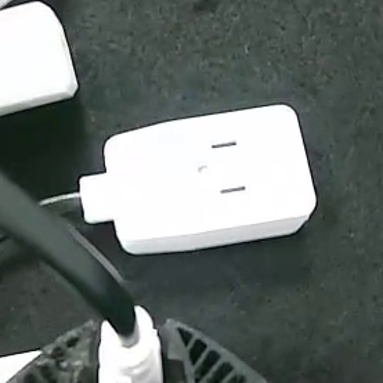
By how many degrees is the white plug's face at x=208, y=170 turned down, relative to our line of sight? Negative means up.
-15
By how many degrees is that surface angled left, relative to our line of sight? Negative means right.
-4
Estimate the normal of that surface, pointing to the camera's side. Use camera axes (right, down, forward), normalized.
x=0.03, y=-0.24, z=-0.97
